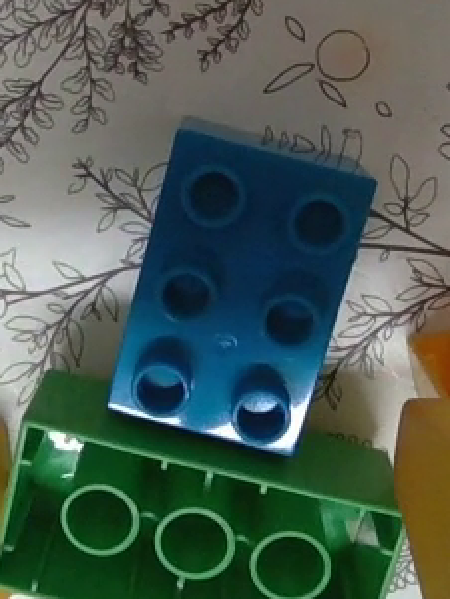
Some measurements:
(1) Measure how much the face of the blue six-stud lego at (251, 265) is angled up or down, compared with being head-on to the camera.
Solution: 18 deg down
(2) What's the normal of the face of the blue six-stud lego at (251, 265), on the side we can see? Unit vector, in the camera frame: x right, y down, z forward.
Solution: x=-0.02, y=0.36, z=-0.93
